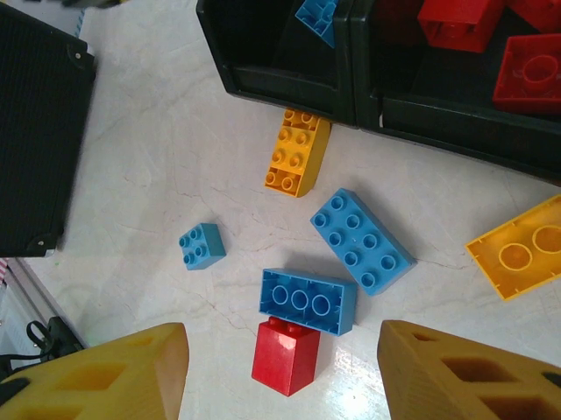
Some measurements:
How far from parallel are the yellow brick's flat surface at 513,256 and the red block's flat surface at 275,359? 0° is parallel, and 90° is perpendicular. 4°
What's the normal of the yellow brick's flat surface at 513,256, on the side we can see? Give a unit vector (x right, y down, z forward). x=-0.60, y=-0.15, z=-0.79
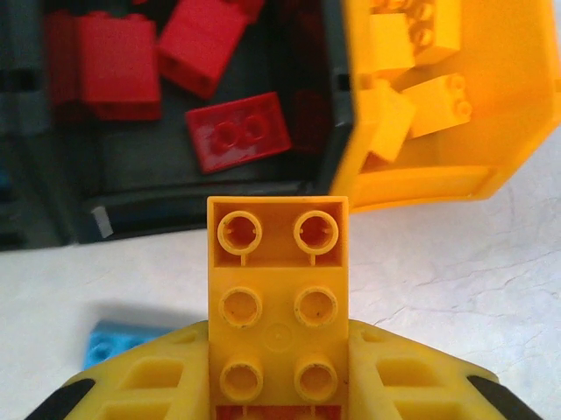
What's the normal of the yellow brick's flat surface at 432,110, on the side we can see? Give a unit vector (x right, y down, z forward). x=-0.44, y=0.24, z=-0.87
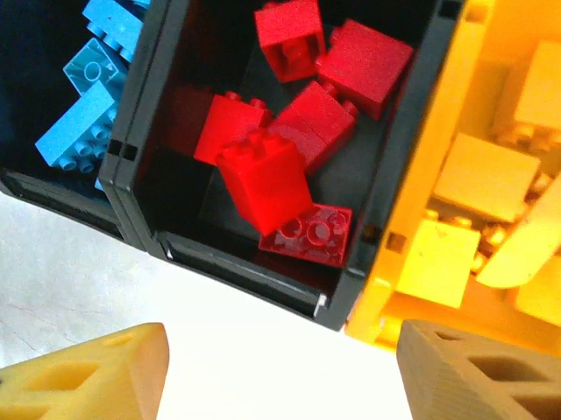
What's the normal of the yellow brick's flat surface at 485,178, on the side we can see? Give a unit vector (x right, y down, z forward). x=-0.21, y=-0.03, z=-0.98
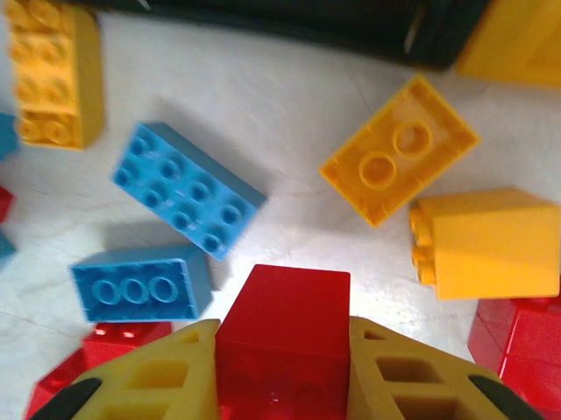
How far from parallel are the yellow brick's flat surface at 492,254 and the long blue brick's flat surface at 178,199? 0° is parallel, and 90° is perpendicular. 1°
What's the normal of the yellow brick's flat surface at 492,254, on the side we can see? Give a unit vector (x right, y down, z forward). x=-0.21, y=0.23, z=-0.95
